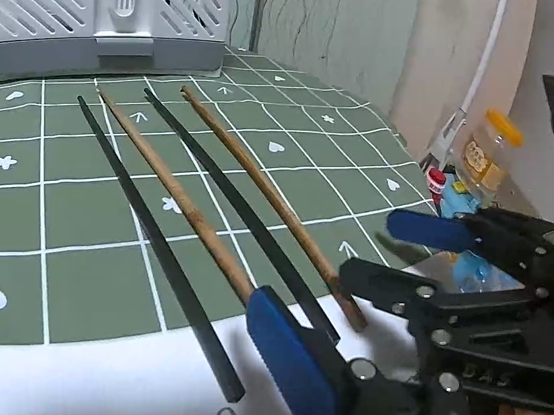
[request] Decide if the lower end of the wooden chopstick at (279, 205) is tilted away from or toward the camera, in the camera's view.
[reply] Toward
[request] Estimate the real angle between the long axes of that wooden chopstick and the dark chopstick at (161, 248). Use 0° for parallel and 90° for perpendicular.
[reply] 4°
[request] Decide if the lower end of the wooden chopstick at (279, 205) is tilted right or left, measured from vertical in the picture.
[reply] Right
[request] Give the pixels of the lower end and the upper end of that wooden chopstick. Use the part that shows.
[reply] (362, 330) and (181, 88)
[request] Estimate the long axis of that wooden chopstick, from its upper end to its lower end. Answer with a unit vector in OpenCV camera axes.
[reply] (0.53, 0.68, -0.51)
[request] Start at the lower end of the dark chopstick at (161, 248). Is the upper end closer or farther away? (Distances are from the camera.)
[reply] Farther away
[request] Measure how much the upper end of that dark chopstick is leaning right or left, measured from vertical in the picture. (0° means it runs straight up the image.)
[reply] Left by 28°
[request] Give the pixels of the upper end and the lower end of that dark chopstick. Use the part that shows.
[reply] (79, 96) and (238, 401)
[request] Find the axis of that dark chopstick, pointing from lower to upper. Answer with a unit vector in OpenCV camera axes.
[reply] (-0.58, -0.66, 0.48)
